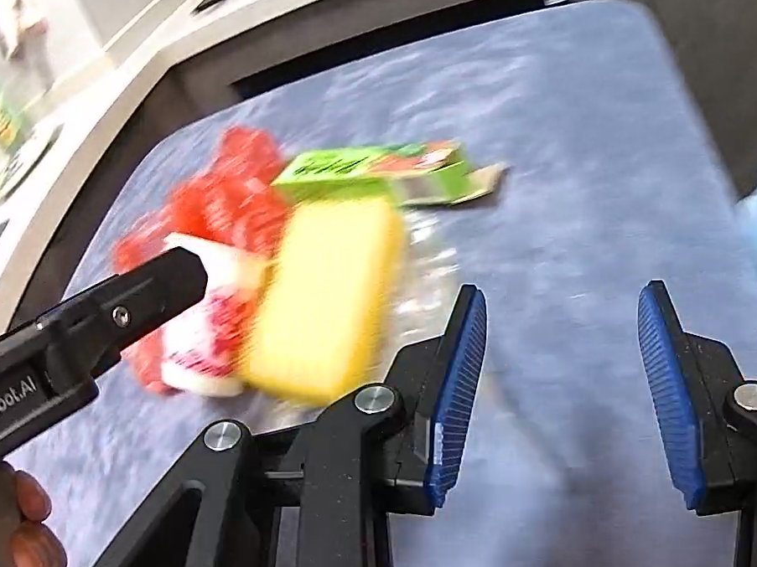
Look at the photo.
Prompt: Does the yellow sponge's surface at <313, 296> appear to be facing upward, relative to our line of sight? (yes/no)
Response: Yes.

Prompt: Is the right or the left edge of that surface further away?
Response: The left edge.

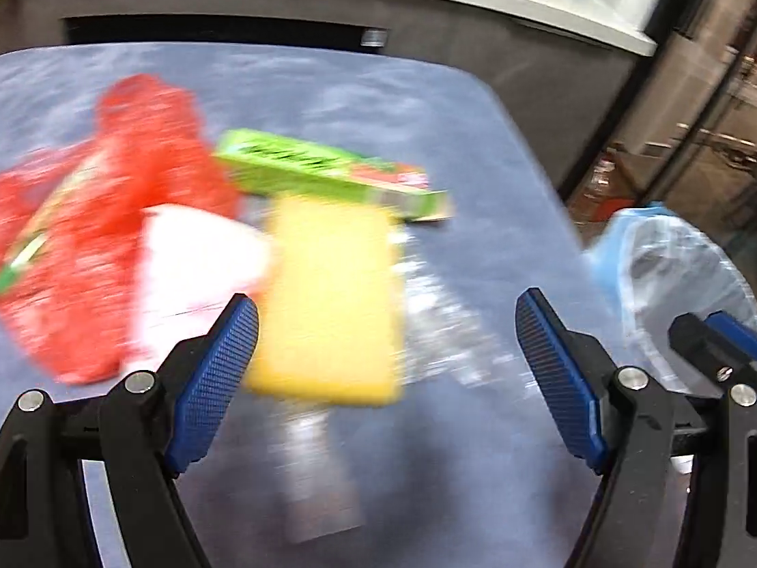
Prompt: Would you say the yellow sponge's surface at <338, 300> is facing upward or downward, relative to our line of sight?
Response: Upward.

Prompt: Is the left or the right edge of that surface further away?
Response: The right edge.

